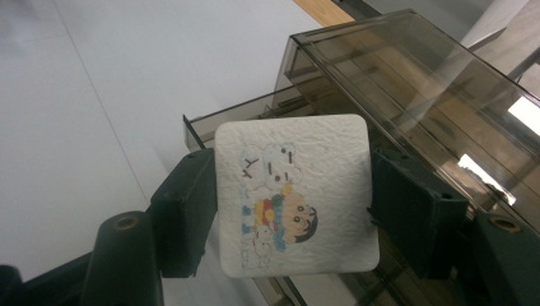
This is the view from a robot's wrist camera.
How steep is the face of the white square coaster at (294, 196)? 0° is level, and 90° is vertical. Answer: 26 degrees
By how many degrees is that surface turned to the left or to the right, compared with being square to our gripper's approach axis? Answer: 0 degrees
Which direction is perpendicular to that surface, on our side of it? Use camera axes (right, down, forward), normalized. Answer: (0.02, -0.15, -0.99)
